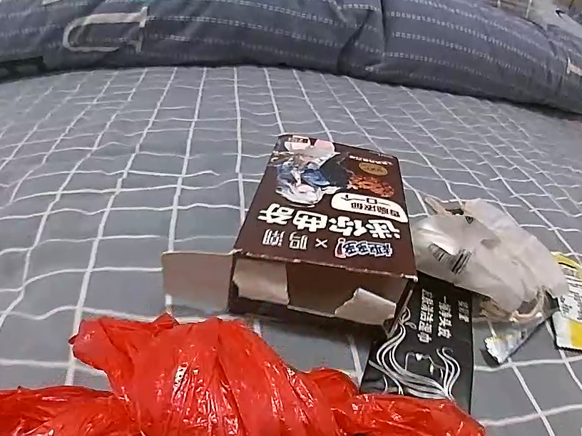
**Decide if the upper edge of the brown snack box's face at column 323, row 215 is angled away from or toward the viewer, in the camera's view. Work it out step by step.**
Normal (right, down, forward): (0.07, -0.83, -0.55)
Result: Away.

